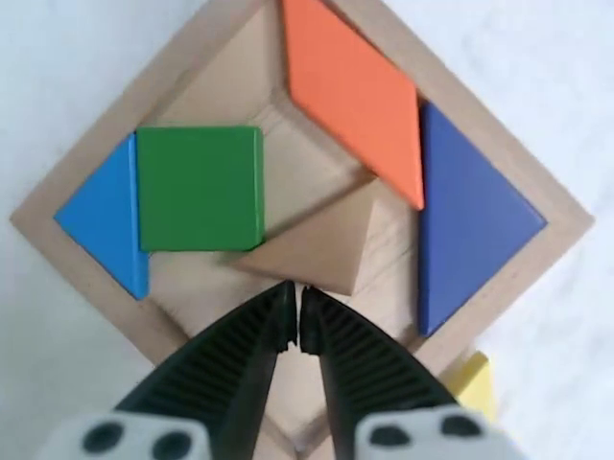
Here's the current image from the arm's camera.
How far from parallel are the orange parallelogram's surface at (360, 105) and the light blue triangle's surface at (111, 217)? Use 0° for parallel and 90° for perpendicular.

2°

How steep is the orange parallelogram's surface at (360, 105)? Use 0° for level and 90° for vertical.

2°

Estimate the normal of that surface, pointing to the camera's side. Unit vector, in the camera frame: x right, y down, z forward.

[-0.03, 0.07, -1.00]

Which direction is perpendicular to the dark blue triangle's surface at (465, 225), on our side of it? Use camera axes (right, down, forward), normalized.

[-0.01, 0.06, -1.00]

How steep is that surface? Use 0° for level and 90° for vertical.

3°

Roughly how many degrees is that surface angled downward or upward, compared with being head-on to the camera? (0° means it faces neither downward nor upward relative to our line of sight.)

3° downward

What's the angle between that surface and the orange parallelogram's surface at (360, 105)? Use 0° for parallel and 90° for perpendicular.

1°

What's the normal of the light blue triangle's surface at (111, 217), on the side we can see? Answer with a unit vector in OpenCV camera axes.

[-0.06, 0.09, -0.99]

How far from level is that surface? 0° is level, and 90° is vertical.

0°

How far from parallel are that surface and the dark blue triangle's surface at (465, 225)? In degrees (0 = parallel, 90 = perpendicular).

3°

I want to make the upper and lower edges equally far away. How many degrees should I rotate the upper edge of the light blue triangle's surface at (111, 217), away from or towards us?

turn it 4° away from us

